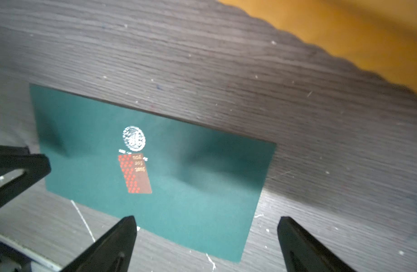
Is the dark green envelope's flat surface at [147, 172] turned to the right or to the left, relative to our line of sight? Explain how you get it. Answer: Normal (right, down, forward): (-0.24, 0.27, -0.93)
Result: to the left
